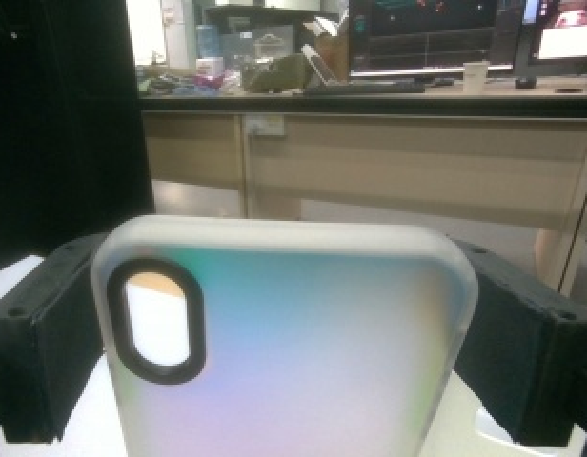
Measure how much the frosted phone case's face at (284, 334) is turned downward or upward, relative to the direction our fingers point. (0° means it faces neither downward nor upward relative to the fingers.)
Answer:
downward by 5°
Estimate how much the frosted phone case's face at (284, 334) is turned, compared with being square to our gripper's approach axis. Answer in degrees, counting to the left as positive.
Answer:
4
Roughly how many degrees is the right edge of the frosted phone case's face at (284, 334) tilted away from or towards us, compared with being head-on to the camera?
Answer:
away from us by 3°
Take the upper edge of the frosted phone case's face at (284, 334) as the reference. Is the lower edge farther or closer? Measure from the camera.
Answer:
farther
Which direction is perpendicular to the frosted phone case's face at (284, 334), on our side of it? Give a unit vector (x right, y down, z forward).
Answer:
(0.06, 0.39, -0.92)
